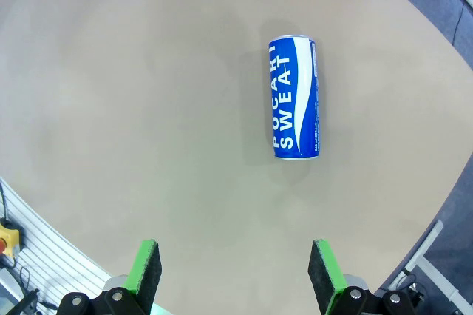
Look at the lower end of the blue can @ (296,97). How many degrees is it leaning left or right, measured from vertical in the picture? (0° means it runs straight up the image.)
2 degrees right.

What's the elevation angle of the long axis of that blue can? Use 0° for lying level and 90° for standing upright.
0 degrees.

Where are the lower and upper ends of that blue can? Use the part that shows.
(297,159) and (292,35)

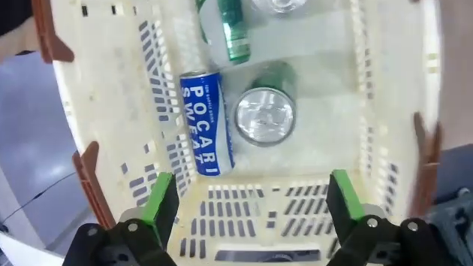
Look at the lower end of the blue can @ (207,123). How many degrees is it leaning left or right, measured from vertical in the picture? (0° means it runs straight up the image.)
10 degrees right.

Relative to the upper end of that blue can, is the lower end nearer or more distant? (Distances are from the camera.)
More distant.

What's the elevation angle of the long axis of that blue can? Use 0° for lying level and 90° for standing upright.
1 degree.

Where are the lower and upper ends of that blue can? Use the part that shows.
(217,175) and (198,71)

